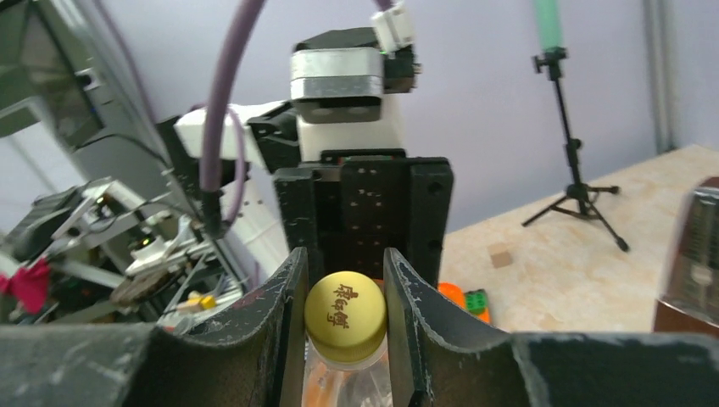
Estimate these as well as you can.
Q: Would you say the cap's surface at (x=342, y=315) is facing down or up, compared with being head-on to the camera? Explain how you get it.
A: Normal (right, down, forward): (-0.09, -0.56, -0.83)
Result: Up.
